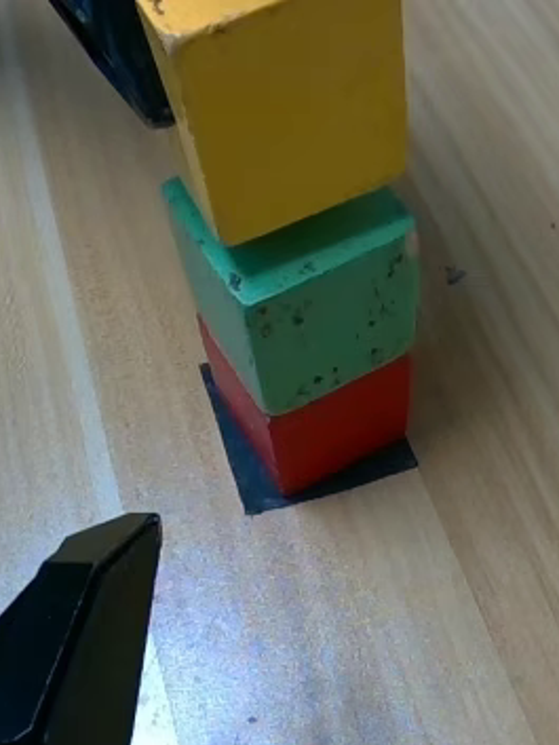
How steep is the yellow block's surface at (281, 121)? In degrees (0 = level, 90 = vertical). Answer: 83 degrees
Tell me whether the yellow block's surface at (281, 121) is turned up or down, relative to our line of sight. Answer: Down
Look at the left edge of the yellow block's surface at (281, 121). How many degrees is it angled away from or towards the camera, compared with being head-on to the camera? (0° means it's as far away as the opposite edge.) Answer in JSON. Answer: {"direction": "towards", "degrees": 22}
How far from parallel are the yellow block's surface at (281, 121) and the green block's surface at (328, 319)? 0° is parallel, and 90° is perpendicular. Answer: 8 degrees
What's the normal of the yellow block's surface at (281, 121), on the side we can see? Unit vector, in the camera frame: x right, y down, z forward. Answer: [0.35, 0.62, -0.70]
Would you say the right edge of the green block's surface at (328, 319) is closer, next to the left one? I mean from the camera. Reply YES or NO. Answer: NO
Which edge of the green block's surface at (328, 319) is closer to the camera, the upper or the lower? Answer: Upper
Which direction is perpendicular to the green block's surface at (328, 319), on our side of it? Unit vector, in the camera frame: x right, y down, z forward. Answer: [0.45, 0.65, -0.61]
